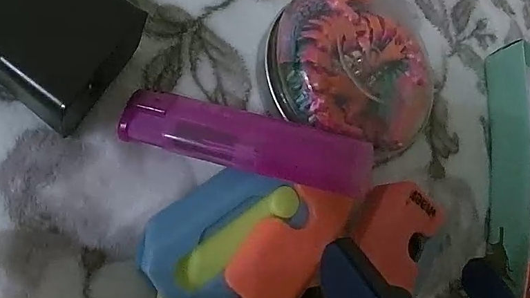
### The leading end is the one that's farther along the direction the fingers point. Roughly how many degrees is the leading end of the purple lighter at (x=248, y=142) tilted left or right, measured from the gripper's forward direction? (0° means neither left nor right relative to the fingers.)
left by 72 degrees

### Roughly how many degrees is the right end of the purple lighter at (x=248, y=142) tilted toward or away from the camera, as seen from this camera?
0 degrees

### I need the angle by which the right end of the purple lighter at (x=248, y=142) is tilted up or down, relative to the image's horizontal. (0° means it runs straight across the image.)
down by 16 degrees

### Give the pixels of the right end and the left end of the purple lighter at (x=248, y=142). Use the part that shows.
(x=374, y=178) and (x=121, y=107)

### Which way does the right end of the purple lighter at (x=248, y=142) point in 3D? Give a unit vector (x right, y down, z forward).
(0.96, 0.27, 0.05)

